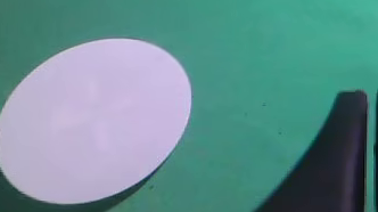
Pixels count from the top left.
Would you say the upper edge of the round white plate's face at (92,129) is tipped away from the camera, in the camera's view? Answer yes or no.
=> Yes.
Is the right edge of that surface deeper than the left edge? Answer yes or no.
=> No.
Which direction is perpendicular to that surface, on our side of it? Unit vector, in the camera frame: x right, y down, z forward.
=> (-0.20, -0.49, -0.85)
